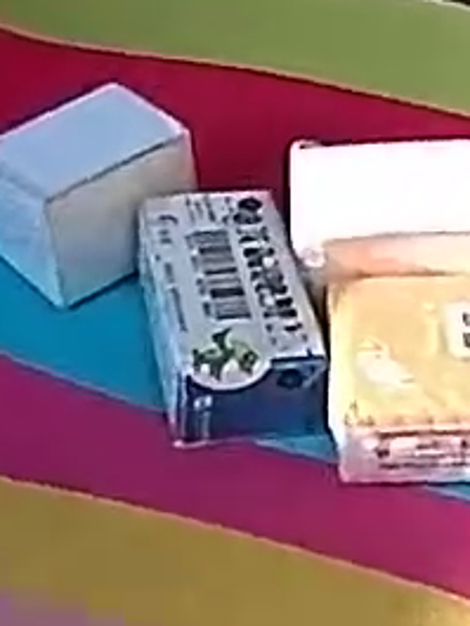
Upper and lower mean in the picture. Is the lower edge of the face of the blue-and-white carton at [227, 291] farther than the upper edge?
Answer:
no
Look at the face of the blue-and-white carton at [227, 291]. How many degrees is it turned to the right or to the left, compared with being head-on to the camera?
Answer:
2° left
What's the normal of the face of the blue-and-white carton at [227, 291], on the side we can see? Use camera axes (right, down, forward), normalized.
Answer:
x=-0.02, y=-0.78, z=-0.62
